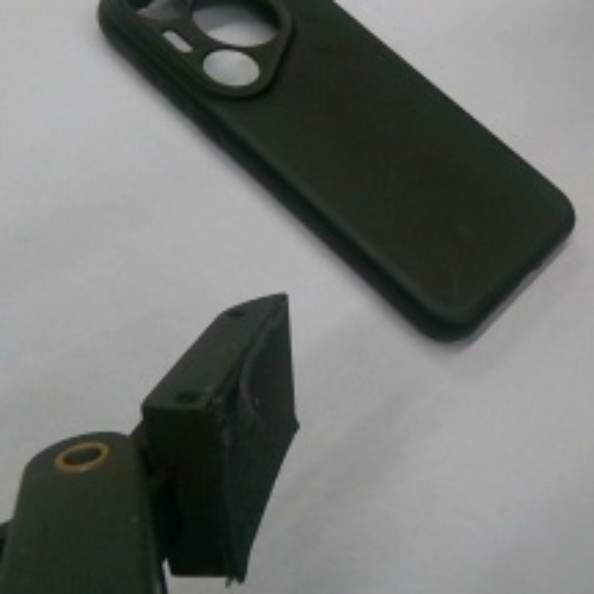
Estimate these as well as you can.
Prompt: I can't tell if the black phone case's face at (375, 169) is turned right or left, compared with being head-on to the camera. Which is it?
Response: Right.

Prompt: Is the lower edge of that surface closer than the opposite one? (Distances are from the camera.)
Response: Yes.

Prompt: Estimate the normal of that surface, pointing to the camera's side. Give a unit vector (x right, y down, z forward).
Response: [0.10, -0.49, -0.87]

